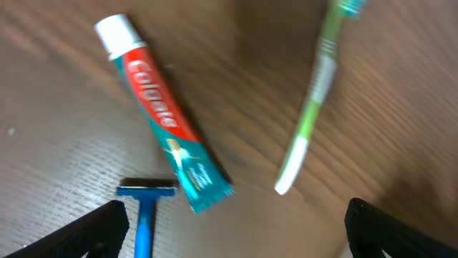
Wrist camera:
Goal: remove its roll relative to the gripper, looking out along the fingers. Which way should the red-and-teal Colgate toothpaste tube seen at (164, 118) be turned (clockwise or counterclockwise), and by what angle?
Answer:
turn it CW by 25 degrees
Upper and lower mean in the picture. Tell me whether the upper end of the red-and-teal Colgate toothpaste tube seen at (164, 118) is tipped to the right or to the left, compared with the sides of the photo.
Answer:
left
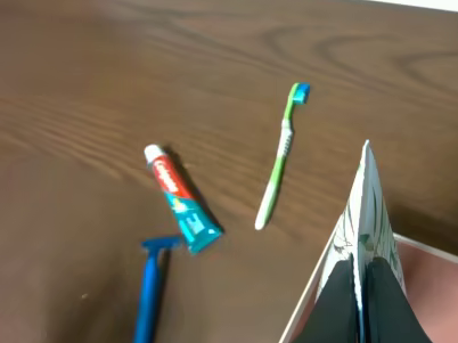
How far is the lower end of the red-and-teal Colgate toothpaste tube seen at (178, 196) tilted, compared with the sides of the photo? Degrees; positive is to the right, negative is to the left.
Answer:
30
